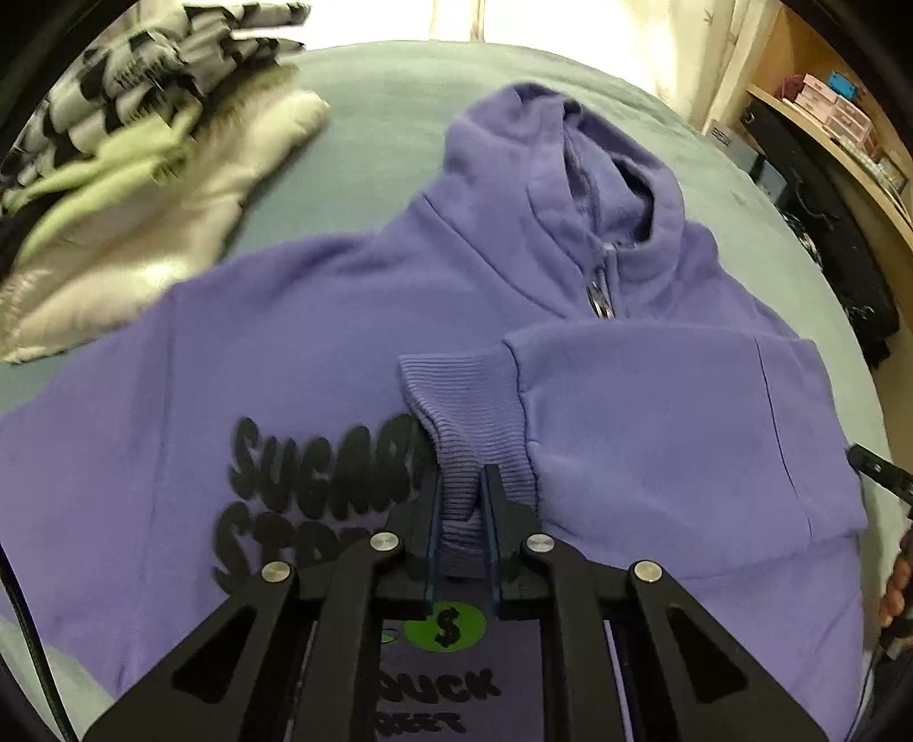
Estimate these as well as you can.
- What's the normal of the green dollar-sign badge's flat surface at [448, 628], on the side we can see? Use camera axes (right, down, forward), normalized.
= [0.15, -0.56, -0.82]
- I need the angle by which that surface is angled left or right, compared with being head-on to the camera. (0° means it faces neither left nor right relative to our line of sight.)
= 8° right
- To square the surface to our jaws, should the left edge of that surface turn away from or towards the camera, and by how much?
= turn it 8° away from the camera
